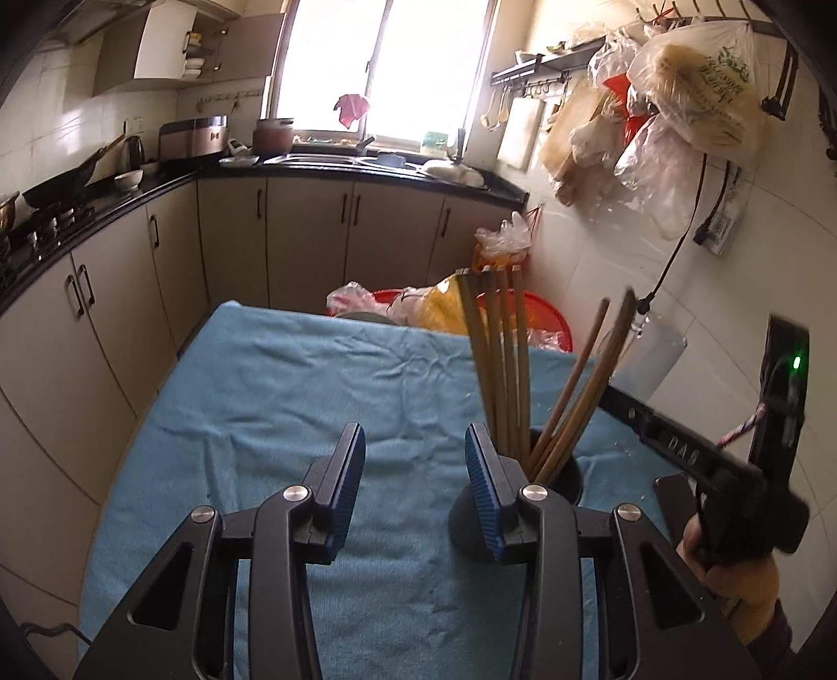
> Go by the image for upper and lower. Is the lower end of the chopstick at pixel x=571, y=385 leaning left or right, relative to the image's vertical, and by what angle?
left by 24°
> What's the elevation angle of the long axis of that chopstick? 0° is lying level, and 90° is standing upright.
52°
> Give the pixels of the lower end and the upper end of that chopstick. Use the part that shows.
x=528, y=470 and x=606, y=297
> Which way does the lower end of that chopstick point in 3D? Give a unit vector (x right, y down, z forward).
x=-0.43, y=0.90, z=0.00
